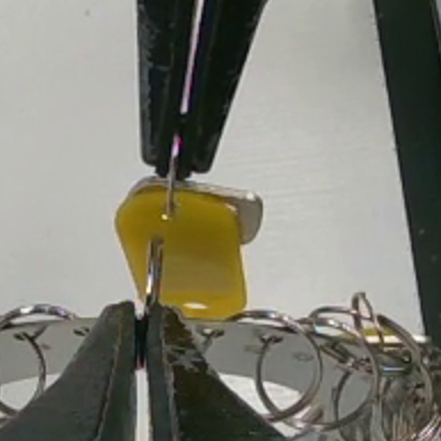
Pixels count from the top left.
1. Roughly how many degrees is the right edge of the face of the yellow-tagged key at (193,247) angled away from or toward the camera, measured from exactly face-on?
away from the camera by 5 degrees
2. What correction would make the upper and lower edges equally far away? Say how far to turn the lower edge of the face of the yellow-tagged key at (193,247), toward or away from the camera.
turn it toward the camera by 46 degrees
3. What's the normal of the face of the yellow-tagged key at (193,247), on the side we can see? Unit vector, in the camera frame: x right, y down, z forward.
(0.09, 0.69, -0.71)
